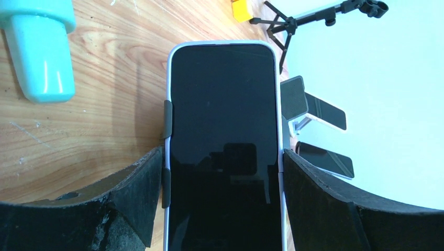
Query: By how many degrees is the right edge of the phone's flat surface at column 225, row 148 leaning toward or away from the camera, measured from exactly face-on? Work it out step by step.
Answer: Normal (right, down, forward): [-0.03, -0.12, -0.99]
Result: Toward by 1°
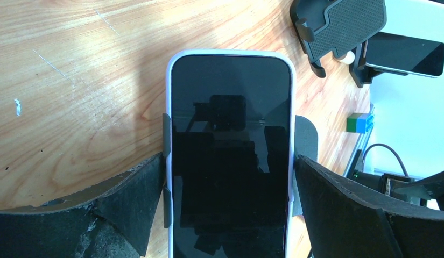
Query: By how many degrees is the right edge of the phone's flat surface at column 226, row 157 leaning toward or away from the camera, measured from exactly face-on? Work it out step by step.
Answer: Normal (right, down, forward): [0.06, 0.06, -1.00]
Result: Away by 5°
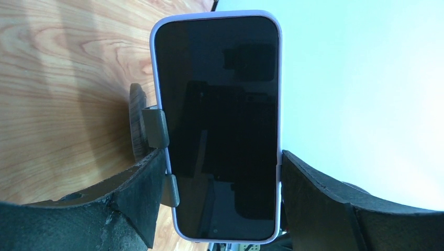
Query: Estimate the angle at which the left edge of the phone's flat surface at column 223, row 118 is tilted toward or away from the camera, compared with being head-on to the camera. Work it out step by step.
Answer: Normal (right, down, forward): [-0.09, 0.25, -0.96]
Result: Away by 5°
